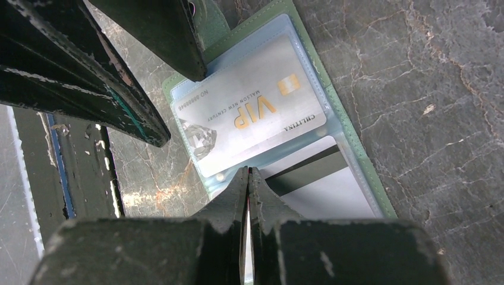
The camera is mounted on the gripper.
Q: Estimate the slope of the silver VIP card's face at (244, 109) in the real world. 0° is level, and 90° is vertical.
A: 2 deg.
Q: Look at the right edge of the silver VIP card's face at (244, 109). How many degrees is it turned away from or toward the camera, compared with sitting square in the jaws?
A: 21 deg toward.
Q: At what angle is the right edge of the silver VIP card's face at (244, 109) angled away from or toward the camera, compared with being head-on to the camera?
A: 22 deg toward.
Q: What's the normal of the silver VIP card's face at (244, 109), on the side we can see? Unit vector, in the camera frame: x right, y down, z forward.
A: (-0.35, 0.06, -0.93)
